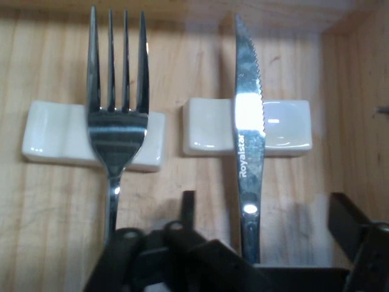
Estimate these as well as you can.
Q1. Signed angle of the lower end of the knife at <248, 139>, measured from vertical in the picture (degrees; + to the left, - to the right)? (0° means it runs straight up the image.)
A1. -1

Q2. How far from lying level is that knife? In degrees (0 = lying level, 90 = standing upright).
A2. 4°.

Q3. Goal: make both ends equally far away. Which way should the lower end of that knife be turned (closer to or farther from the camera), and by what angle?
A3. Turn it 11° farther from the camera.

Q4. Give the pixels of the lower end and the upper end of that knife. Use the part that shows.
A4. <251, 263> and <247, 14>

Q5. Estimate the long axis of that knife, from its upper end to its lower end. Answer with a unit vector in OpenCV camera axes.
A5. x=-0.01, y=0.99, z=-0.15

